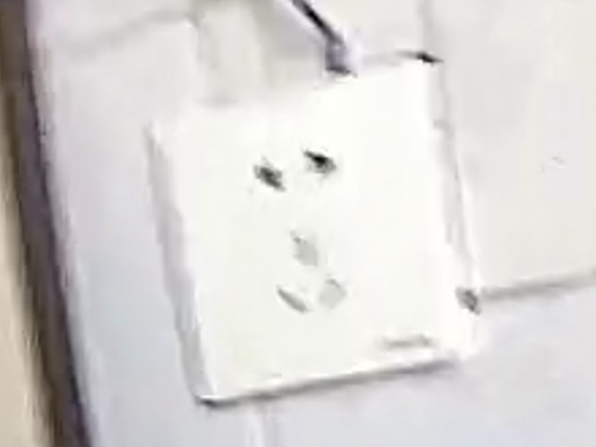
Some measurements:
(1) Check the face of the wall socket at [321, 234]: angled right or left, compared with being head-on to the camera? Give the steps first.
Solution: Normal (right, down, forward): (-0.50, 0.09, -0.86)
Result: left
